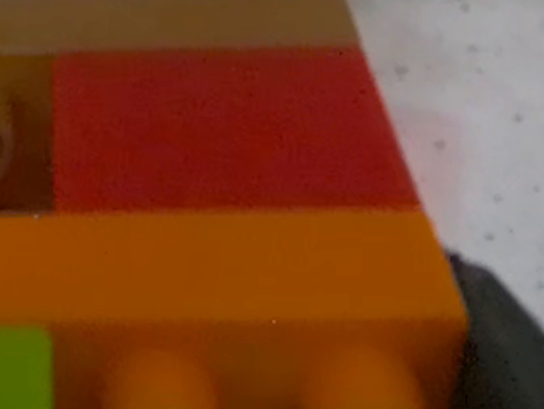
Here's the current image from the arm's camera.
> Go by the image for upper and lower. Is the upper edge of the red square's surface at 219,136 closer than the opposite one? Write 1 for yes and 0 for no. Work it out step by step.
Normal (right, down, forward): x=0.17, y=-0.58, z=-0.80
Result: 0
